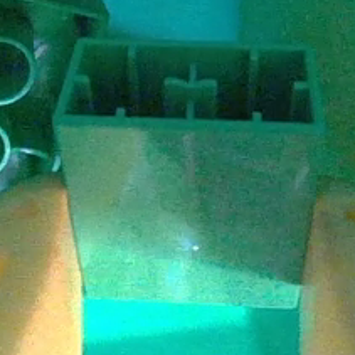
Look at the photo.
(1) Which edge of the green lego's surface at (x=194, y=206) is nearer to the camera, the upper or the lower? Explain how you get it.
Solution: Normal (right, down, forward): [-0.05, 0.68, -0.73]
Result: The upper edge
